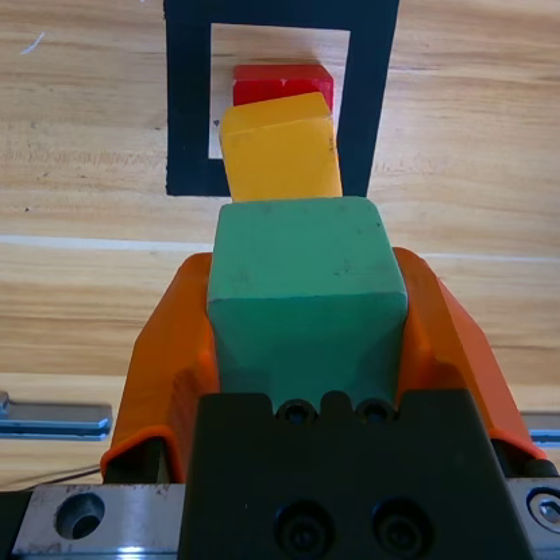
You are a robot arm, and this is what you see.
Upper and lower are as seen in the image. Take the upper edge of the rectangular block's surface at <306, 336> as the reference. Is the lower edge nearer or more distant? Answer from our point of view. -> more distant
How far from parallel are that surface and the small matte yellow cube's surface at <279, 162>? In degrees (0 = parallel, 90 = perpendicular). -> 5°
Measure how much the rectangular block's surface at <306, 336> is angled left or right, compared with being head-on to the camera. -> 4° right
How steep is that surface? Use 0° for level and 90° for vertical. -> 5°
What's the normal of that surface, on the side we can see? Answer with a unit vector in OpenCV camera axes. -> x=0.01, y=0.56, z=-0.83
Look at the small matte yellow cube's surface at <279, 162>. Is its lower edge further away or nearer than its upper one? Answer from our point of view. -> further away
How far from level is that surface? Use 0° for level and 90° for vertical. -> 2°
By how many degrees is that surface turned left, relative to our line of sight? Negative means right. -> -3
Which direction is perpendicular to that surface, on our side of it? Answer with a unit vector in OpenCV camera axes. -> x=0.05, y=0.49, z=-0.87
